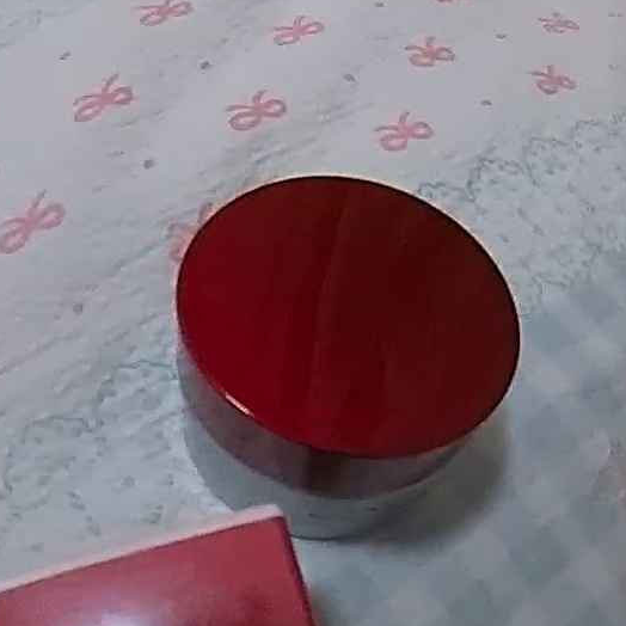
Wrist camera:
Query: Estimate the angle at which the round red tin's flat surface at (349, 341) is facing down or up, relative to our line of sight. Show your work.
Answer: Normal (right, down, forward): x=0.13, y=-0.52, z=-0.85
Result: 29° up.
